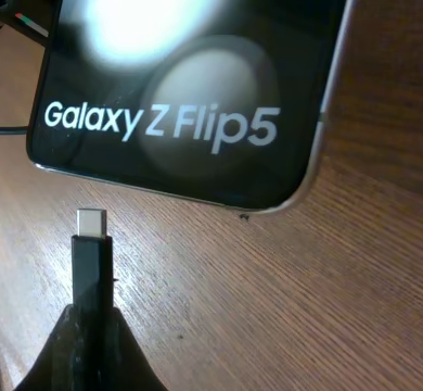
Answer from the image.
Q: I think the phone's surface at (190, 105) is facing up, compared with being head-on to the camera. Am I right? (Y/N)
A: Y
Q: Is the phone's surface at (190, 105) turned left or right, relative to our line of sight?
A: Left
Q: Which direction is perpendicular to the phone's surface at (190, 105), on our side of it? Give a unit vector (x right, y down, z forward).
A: x=-0.31, y=-0.11, z=-0.94
